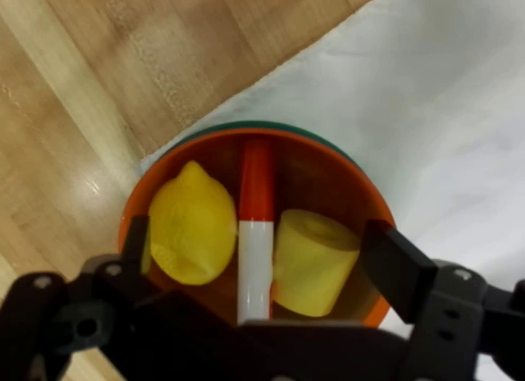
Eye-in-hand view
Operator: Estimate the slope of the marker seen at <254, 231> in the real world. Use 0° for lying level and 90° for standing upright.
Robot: 24°
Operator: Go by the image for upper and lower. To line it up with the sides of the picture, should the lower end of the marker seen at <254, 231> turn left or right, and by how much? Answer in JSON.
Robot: {"turn": "right", "degrees": 2}
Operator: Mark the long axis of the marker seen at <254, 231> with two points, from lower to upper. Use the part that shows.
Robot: <251, 324> and <258, 143>
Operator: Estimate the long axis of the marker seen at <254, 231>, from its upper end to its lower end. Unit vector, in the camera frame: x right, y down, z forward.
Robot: x=-0.03, y=1.00, z=-0.04
